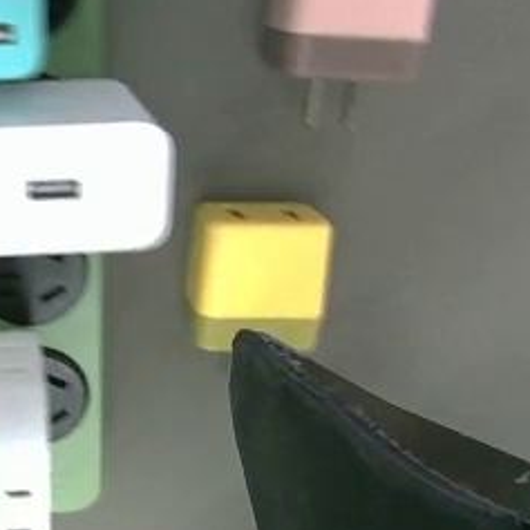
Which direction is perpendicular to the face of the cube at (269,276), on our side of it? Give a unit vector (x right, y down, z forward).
[0.30, 0.35, -0.89]
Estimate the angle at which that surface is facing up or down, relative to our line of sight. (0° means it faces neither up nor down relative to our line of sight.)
22 degrees down
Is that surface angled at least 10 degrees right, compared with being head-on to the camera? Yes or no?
Yes
